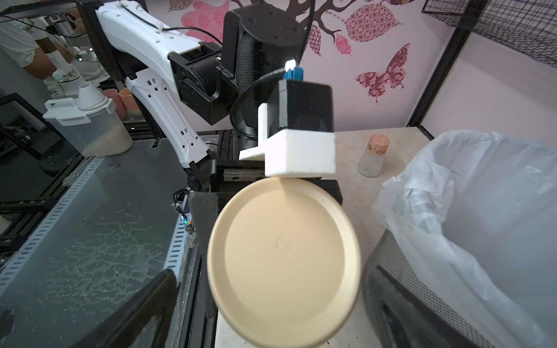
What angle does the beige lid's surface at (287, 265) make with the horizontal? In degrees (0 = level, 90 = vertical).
15 degrees

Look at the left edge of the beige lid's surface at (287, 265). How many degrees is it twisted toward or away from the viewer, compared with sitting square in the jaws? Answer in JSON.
{"direction": "toward", "degrees": 7}

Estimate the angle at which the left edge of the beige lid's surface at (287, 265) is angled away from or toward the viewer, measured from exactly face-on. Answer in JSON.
{"direction": "toward", "degrees": 11}

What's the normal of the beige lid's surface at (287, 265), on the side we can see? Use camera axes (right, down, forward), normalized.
[0.16, -0.50, -0.85]

